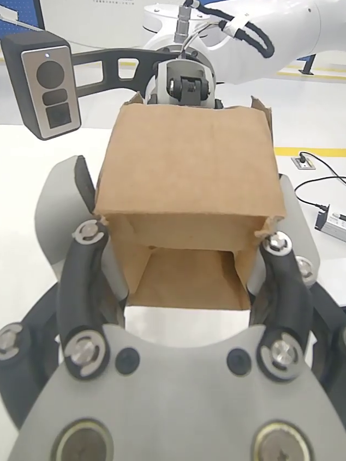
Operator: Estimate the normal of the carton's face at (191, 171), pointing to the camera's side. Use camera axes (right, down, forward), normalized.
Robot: x=-0.06, y=-0.41, z=-0.91
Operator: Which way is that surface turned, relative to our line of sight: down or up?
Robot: Up
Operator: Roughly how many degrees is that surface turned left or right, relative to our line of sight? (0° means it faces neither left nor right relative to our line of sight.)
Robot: 0°
